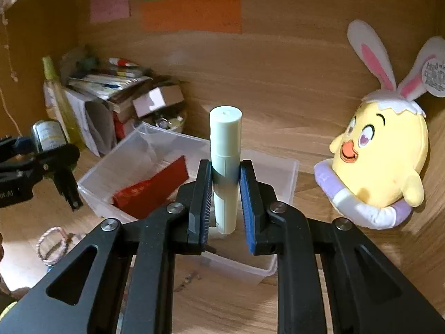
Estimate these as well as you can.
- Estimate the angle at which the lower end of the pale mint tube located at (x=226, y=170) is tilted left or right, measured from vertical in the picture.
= 0 degrees
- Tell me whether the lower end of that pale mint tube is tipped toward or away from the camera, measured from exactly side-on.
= Away from the camera
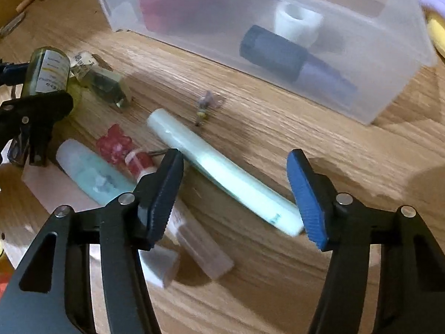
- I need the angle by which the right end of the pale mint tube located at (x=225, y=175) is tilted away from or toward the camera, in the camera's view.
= 16 degrees toward the camera
